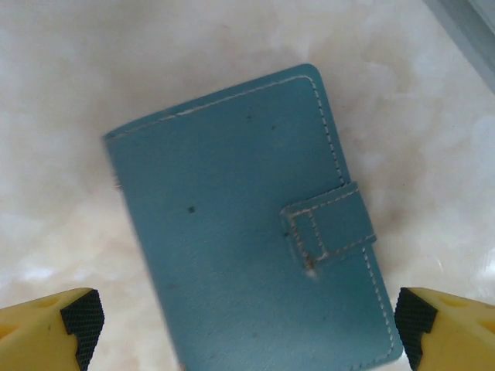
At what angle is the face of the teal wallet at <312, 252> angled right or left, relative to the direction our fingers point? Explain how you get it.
Normal (right, down, forward): [0.04, 0.06, -1.00]
Fingers: [0.00, -0.42, 0.91]
Result: right by 2 degrees
